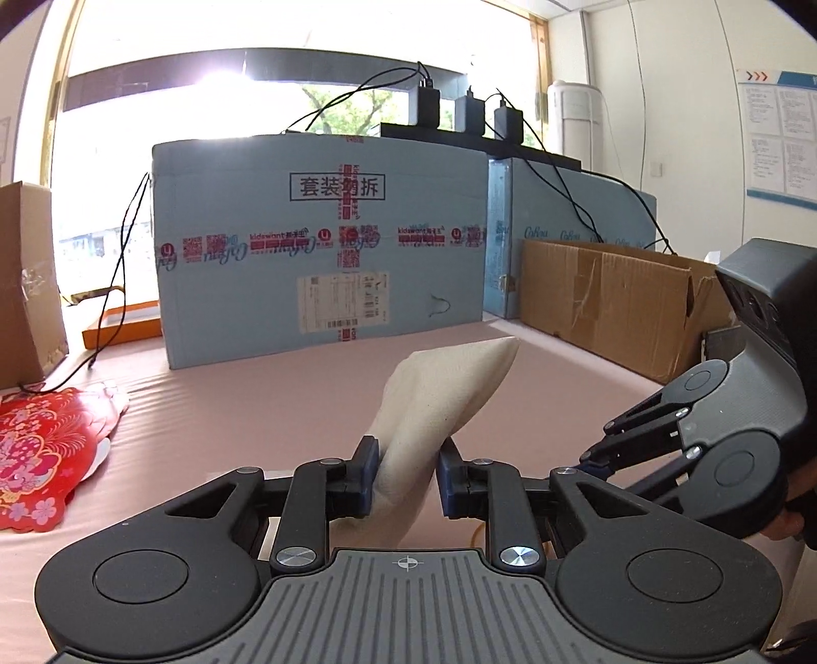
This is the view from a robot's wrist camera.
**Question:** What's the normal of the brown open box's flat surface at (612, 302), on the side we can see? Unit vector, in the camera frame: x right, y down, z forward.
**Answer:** [-0.92, 0.16, -0.36]

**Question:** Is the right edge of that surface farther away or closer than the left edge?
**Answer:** closer

